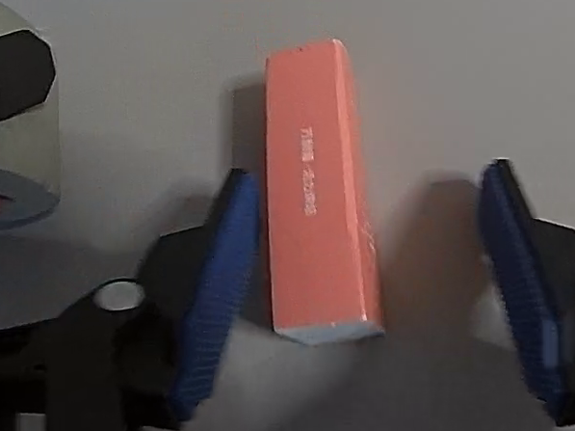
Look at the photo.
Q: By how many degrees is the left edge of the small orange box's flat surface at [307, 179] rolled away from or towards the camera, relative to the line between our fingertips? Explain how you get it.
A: Normal (right, down, forward): (-0.35, -0.34, -0.87)
Line between the fingertips: (0.99, 0.02, -0.13)
Result: 14° away
